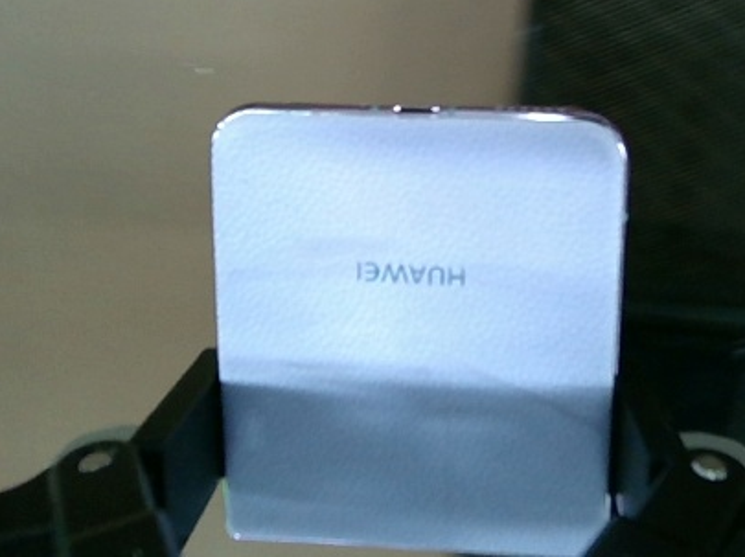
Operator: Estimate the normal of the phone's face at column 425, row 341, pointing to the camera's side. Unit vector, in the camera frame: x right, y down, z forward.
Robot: (-0.21, 0.29, -0.93)
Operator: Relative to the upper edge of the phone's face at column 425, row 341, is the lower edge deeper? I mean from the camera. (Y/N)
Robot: Y
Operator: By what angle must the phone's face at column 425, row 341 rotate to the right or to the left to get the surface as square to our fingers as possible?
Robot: turn it right by 5 degrees
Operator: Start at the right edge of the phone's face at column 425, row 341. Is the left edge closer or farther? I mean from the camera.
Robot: farther
